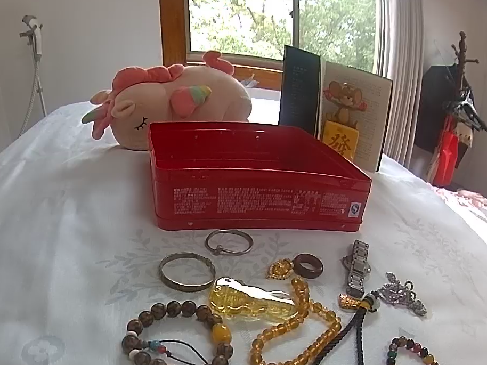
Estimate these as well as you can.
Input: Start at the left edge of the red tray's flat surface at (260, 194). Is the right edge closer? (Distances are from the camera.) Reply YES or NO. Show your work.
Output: Normal (right, down, forward): x=0.26, y=0.37, z=-0.89
Result: NO
